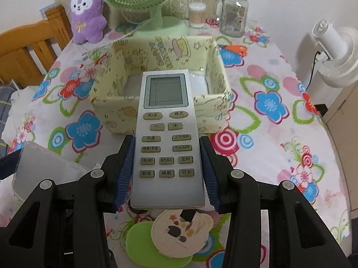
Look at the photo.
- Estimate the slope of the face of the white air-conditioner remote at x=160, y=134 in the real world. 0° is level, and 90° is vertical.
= 2 degrees
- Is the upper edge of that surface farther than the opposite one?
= yes
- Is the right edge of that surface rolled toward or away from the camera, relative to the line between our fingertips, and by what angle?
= toward by 5 degrees
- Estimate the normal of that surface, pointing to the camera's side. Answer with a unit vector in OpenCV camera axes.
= [-0.04, -0.51, -0.86]
